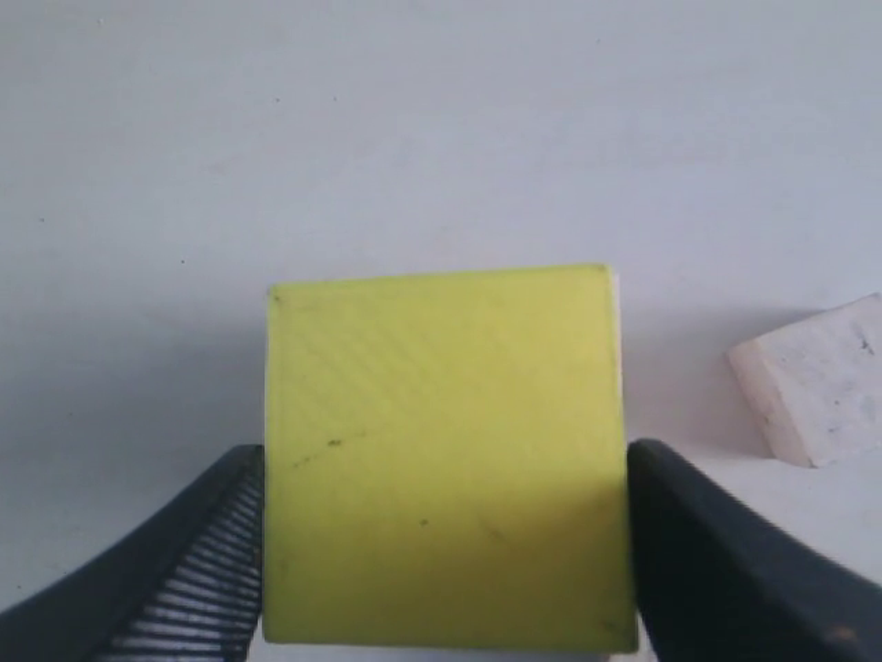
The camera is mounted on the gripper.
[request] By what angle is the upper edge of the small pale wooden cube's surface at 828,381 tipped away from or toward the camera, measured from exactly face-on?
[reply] Away by 3°
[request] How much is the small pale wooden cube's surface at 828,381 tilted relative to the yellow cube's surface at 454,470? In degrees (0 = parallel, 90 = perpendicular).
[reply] 5°
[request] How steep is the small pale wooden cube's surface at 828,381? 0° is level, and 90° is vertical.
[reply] 1°
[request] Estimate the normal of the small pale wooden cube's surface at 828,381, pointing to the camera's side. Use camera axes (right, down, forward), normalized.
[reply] x=-0.21, y=-0.11, z=-0.97
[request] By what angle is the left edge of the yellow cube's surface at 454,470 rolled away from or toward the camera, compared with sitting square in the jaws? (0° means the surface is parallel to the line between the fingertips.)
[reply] Away by 8°
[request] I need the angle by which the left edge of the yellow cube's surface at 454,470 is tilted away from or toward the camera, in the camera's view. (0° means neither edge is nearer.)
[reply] Away by 6°
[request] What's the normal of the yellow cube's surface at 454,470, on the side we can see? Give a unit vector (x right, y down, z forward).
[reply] x=-0.12, y=-0.12, z=-0.99
